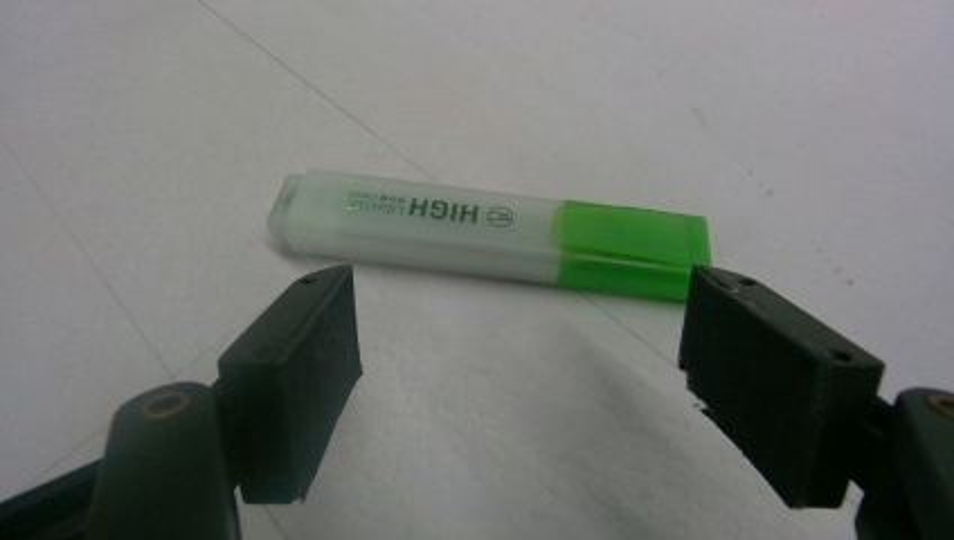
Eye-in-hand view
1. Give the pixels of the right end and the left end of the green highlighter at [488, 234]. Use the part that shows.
[709, 264] and [270, 205]
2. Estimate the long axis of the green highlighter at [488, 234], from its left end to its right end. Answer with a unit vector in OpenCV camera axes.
x=0.99, y=0.14, z=-0.05
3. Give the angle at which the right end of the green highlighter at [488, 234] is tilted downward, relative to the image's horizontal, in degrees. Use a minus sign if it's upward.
8
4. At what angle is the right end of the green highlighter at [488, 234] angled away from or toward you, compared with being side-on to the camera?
Toward me by 2 degrees.
